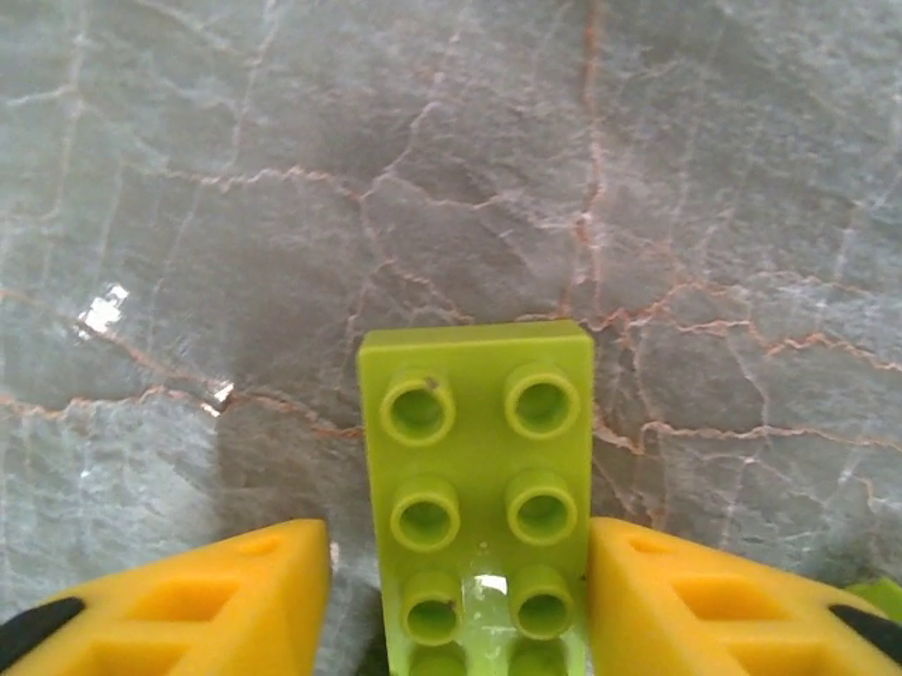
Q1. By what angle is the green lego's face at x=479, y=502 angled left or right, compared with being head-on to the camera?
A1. Right by 5 degrees

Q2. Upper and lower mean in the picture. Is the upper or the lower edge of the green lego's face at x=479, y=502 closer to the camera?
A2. The upper edge

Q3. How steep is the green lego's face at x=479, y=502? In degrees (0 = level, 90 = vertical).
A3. 1 degree

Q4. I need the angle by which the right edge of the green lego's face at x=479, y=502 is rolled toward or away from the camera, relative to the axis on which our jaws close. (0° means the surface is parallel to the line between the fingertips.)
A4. Away from the camera by 2 degrees

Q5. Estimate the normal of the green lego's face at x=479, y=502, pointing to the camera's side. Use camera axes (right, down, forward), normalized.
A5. (0.03, 0.26, -0.96)

